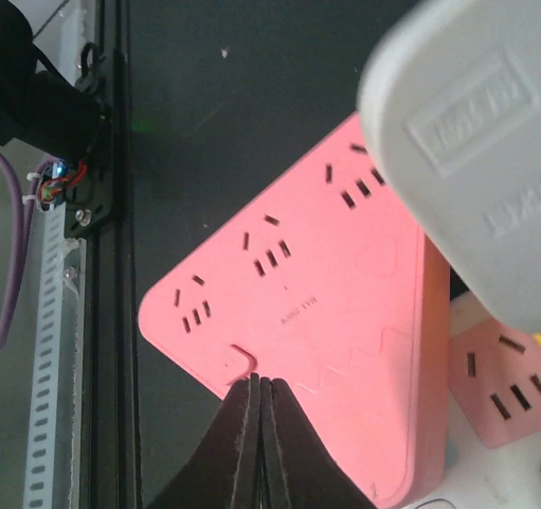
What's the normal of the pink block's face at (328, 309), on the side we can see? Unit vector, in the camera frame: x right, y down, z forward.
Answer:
(-0.55, -0.28, -0.78)
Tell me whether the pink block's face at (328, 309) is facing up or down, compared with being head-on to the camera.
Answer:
Up.
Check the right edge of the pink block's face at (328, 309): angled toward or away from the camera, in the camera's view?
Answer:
Toward.
